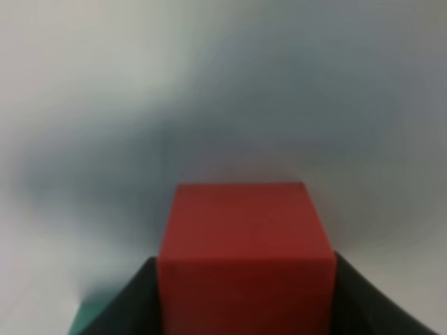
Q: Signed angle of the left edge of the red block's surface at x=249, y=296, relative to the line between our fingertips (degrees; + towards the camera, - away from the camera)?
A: 1
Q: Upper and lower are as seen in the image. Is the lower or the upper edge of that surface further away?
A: the lower edge
